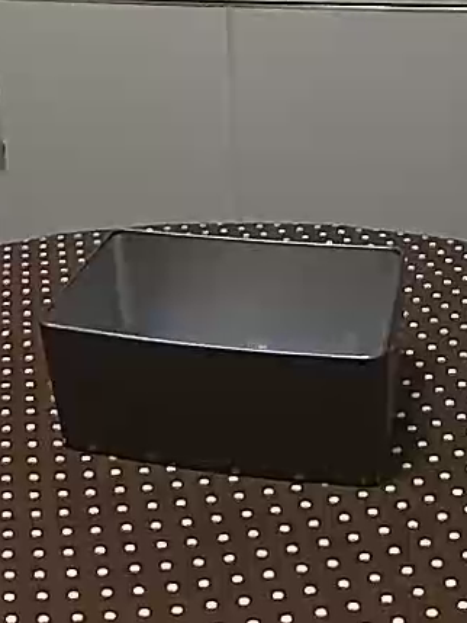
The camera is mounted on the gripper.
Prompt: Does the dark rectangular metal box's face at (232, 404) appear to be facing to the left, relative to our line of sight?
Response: yes

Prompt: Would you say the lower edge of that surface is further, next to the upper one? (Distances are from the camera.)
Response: yes

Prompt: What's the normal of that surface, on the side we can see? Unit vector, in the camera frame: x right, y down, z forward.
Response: x=-0.23, y=0.52, z=-0.82

